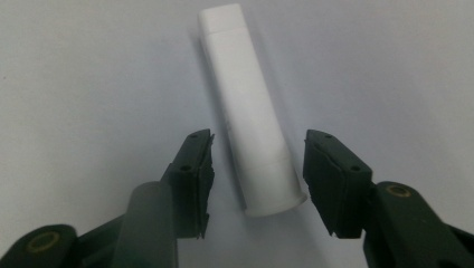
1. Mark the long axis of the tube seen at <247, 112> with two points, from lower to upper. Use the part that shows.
<276, 213> and <217, 5>
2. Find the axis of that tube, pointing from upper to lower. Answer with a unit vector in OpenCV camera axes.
[0.26, 0.96, -0.11]
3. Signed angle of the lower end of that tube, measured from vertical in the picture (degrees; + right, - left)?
16
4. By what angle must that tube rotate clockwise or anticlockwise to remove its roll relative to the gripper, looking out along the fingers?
turn it 17 degrees clockwise
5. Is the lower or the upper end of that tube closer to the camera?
lower
